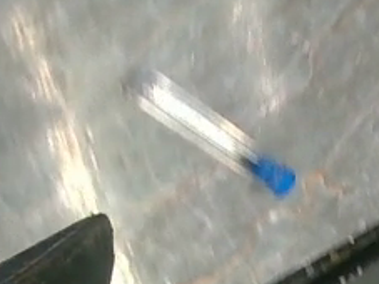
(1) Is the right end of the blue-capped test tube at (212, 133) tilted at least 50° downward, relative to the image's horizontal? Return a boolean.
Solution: false
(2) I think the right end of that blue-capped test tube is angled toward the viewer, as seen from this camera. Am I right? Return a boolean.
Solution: false
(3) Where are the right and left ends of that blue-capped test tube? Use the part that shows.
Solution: (292, 189) and (129, 75)
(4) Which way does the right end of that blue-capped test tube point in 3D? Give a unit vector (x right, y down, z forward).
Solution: [0.73, 0.50, 0.46]
